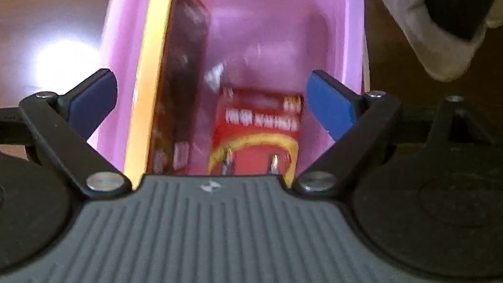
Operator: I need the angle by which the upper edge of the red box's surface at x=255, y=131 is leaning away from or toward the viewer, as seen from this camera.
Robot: toward by 2°
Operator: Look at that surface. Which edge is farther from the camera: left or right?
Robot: left
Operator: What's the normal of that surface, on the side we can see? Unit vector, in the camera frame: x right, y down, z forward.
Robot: [-0.17, 0.06, -0.98]
